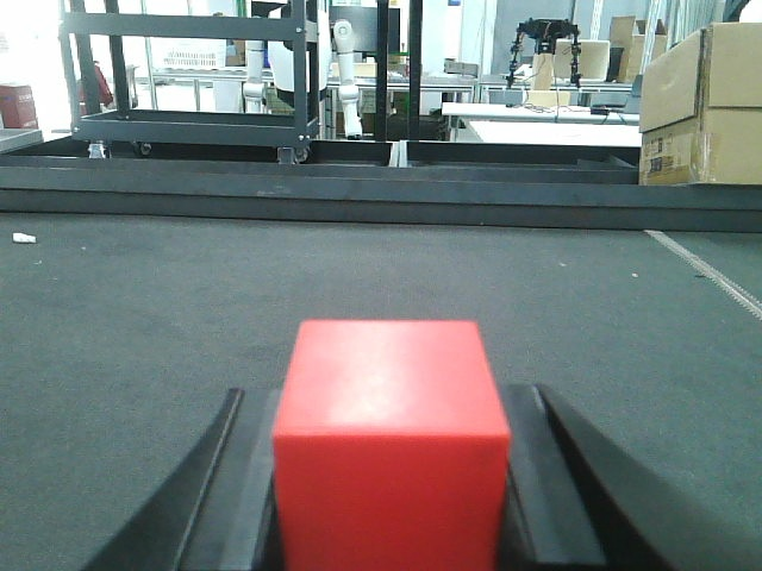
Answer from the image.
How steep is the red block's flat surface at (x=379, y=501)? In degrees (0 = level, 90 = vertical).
90°
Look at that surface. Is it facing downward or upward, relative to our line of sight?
Down
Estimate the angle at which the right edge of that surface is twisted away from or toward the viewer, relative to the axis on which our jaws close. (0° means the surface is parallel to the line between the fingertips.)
2° toward
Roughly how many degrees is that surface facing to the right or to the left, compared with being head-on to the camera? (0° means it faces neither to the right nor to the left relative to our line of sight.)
2° left
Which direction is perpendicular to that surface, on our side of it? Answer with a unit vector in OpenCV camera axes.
[-0.02, 0.39, -0.92]
